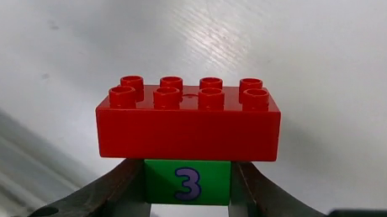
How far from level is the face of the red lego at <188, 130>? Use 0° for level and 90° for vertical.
14°
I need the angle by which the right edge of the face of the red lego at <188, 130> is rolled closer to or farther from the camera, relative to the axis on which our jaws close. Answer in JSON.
{"direction": "closer", "degrees": 3}
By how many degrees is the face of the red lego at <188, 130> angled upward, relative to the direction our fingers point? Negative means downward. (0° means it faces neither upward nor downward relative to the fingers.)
32
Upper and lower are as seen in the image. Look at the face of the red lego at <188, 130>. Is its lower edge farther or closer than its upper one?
farther
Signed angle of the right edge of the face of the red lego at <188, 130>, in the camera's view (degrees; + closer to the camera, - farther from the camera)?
7
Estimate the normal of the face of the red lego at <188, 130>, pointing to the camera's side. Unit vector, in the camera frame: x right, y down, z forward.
x=-0.09, y=0.30, z=-0.95
